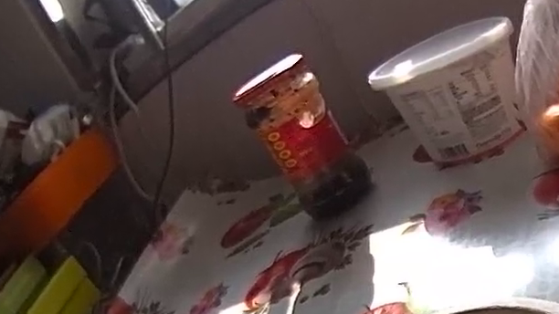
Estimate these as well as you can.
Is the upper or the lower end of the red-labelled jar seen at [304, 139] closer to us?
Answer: Upper.
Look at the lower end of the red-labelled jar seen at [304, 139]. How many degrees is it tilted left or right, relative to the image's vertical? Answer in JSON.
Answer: {"direction": "right", "degrees": 31}
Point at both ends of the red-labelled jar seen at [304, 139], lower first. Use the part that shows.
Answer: [347, 208] and [264, 71]
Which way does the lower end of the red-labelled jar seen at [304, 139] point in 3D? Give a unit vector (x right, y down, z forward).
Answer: [0.54, 0.81, 0.22]
